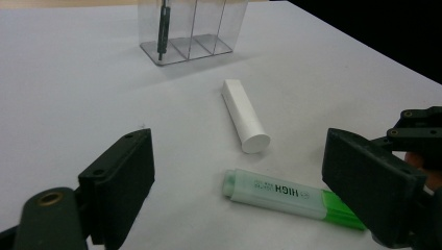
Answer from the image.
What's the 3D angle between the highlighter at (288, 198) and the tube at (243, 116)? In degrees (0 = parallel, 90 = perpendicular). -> 68 degrees
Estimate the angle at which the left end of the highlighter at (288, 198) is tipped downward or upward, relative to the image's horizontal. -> 14 degrees upward
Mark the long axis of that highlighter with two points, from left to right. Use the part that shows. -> (223, 181) and (366, 217)
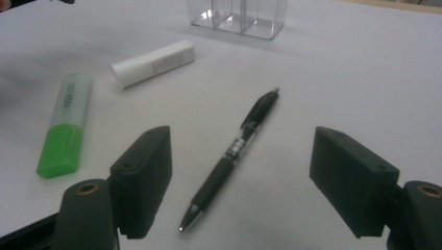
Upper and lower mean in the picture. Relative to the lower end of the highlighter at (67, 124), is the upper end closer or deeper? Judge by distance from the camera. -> deeper
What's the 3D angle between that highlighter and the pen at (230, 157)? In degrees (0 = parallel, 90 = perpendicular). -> 45 degrees
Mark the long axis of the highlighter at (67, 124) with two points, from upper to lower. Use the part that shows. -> (79, 72) and (54, 178)
